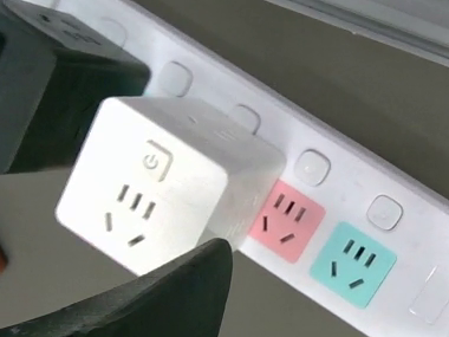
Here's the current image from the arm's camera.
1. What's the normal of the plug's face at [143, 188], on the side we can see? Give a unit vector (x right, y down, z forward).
x=-0.46, y=0.12, z=-0.88
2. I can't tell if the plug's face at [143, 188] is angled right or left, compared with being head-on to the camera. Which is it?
Left.
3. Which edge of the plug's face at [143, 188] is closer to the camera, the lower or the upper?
Upper.
